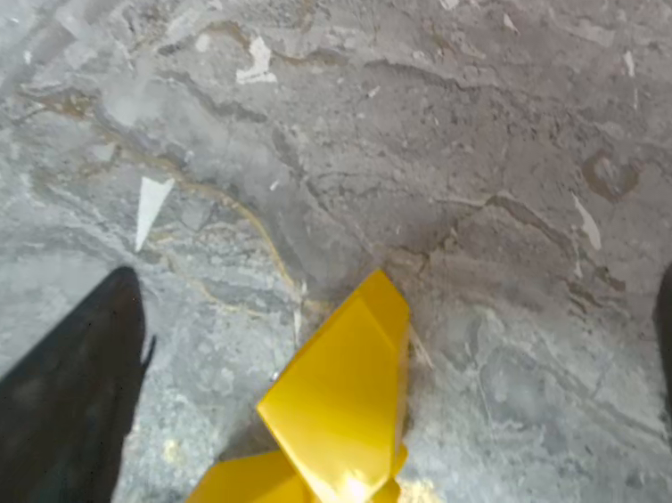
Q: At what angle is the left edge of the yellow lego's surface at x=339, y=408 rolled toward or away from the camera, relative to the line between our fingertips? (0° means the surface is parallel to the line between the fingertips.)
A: 8° away
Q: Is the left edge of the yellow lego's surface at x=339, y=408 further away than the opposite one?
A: Yep
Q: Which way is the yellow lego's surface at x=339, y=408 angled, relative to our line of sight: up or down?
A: Down
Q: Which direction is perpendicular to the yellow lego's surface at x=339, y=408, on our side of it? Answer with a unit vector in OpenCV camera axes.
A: (-0.22, 0.16, -0.96)
